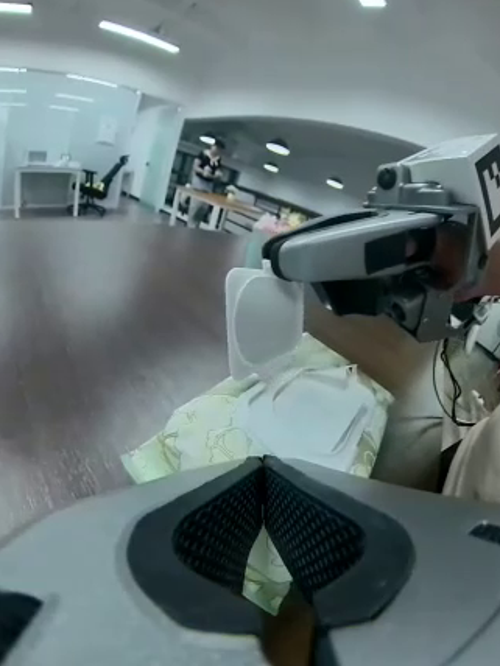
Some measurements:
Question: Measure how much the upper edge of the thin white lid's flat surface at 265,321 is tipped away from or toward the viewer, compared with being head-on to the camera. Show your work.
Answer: Normal (right, down, forward): (0.50, 0.27, -0.82)
Result: 16 deg toward the viewer

